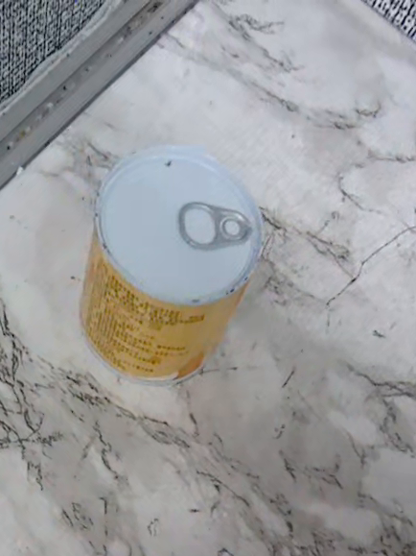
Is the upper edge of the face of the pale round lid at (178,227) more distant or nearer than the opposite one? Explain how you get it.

Normal (right, down, forward): (0.28, -0.60, -0.75)
Result: more distant

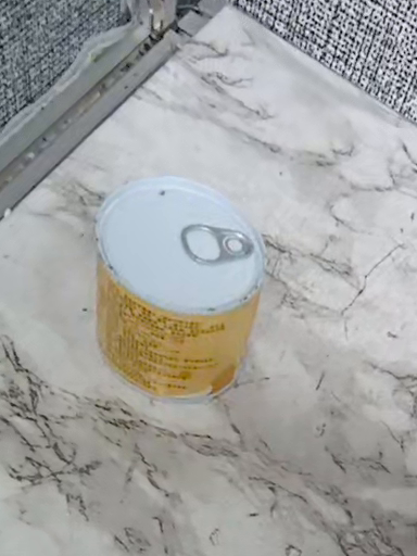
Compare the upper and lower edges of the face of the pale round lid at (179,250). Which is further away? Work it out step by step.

Normal (right, down, forward): (0.14, -0.70, -0.70)
Result: upper

